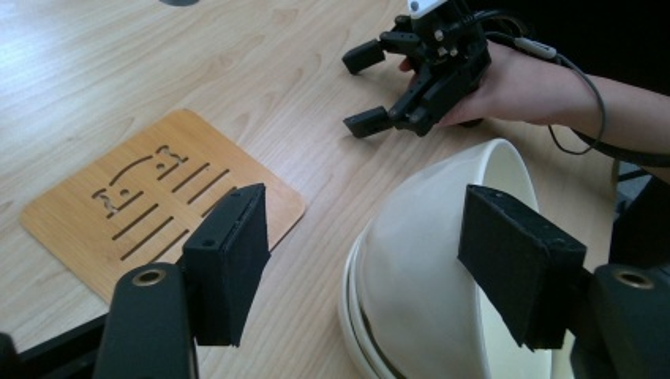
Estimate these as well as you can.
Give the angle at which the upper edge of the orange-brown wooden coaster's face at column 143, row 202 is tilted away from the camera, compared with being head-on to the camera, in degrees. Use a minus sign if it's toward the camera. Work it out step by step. Normal (right, down, forward): x=0.23, y=-0.49, z=-0.84
Result: 28
